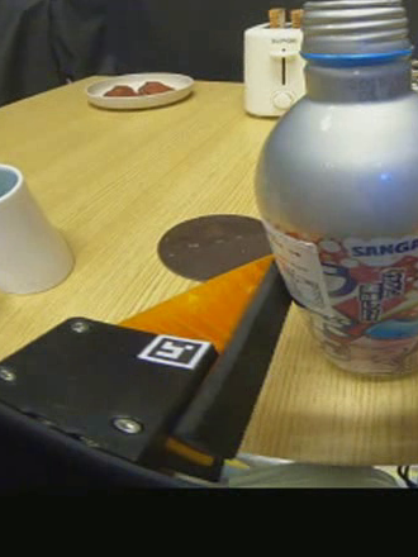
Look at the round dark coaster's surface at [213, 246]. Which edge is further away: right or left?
The left edge.

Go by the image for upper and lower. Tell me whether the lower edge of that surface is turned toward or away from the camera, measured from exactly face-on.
Toward the camera.

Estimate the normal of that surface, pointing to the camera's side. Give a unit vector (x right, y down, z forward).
x=-0.18, y=-0.70, z=-0.69

